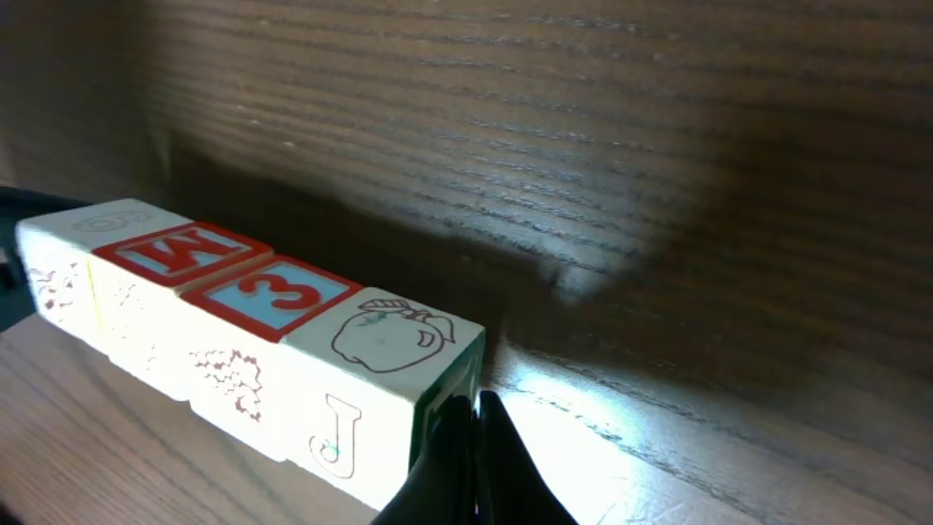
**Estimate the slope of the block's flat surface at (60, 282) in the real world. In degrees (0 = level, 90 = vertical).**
2°

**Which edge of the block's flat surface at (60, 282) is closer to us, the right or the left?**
The right edge

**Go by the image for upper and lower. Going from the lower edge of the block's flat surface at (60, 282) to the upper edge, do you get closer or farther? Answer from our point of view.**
Closer

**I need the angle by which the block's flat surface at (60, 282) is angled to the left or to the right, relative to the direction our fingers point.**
25° to the left

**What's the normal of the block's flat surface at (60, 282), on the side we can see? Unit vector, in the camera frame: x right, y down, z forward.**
x=-0.41, y=0.25, z=-0.88

